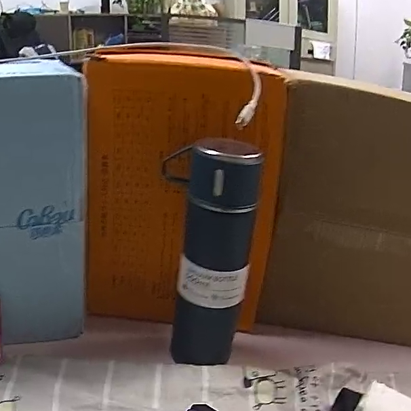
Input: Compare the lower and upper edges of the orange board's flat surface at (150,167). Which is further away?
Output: Lower
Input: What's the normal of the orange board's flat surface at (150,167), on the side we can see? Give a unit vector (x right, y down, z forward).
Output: [0.04, 0.33, -0.94]
